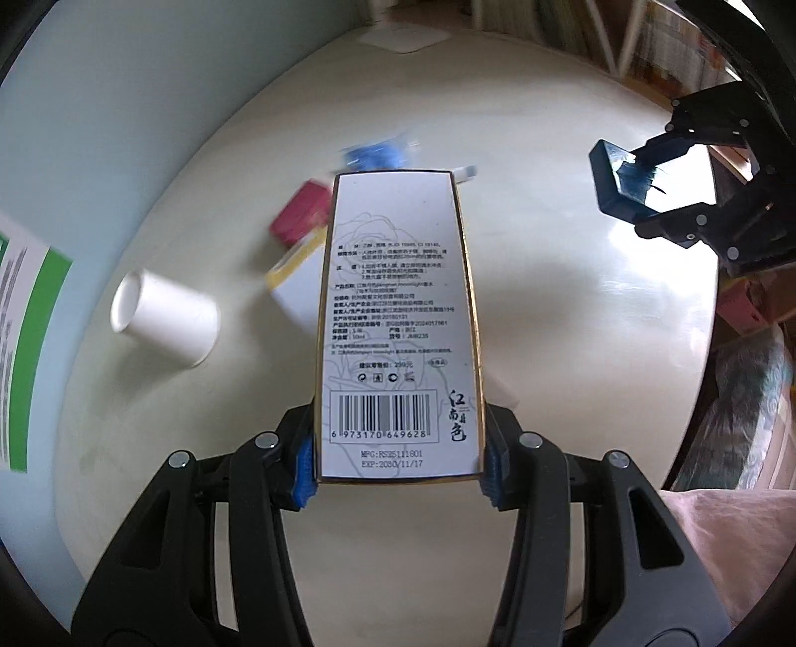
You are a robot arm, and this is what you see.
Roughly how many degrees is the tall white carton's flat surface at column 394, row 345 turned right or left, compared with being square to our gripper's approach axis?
3 degrees left
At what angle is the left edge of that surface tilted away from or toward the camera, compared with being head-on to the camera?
2 degrees away
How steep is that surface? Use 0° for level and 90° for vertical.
12 degrees
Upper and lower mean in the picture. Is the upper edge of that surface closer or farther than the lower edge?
Farther
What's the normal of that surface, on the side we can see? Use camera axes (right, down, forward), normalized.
x=-0.03, y=-0.29, z=-0.96
